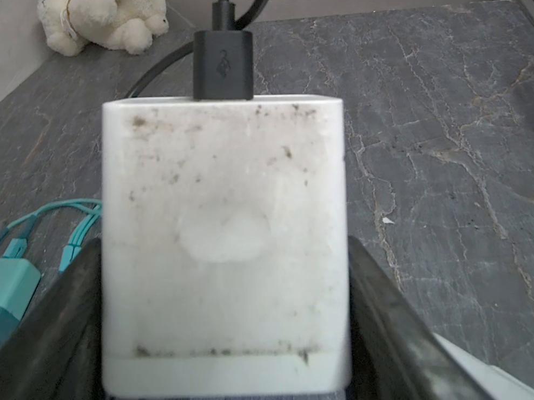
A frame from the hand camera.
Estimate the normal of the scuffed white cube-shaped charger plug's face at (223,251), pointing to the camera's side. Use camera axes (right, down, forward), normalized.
[0.12, 0.29, -0.95]
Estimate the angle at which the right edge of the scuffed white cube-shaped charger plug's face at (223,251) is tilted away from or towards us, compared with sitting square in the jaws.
0 degrees
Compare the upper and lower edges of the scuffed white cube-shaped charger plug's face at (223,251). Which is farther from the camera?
Lower
